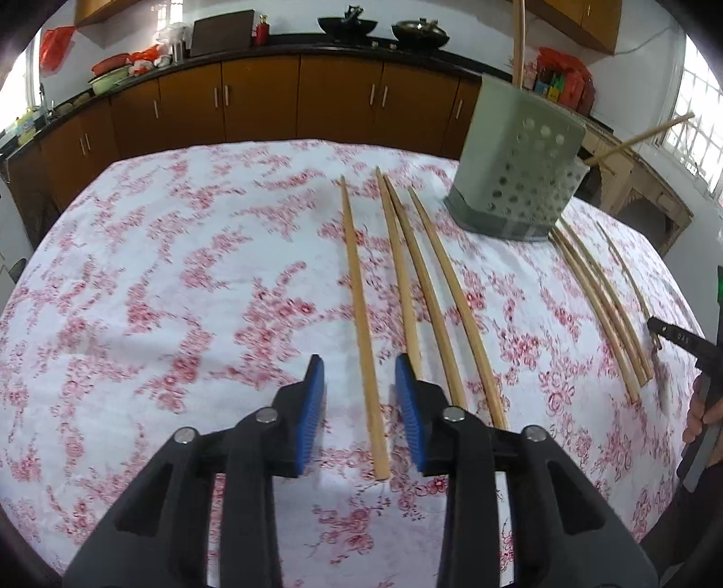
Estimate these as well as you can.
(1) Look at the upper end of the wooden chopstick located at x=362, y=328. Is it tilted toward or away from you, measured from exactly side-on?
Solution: Away from me.
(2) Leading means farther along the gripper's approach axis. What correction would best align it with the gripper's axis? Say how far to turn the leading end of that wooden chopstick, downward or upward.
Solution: Turn it downward by 37°.
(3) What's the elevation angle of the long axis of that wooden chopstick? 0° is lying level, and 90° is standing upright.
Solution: 0°.
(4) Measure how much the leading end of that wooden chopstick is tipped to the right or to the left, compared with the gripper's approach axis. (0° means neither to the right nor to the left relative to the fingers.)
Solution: To the left by 8°.
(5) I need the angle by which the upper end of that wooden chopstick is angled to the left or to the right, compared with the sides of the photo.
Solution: To the left by 8°.
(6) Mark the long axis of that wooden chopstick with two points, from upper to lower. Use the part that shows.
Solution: x=342, y=175 and x=382, y=479
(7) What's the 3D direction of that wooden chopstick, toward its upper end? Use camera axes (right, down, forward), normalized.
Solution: x=-0.11, y=-0.78, z=0.61
